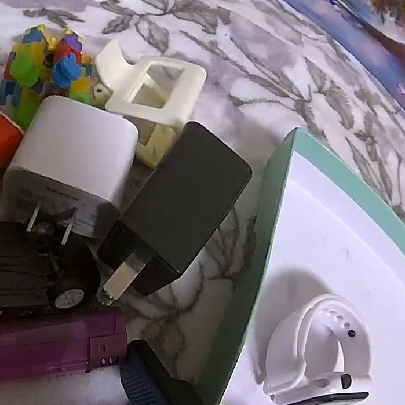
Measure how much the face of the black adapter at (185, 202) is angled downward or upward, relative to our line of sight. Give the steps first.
Normal (right, down, forward): (0.41, -0.37, -0.83)
Result: up by 23 deg

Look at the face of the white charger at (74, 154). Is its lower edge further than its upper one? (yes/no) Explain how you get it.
Normal (right, down, forward): (0.46, -0.51, -0.72)
Result: no

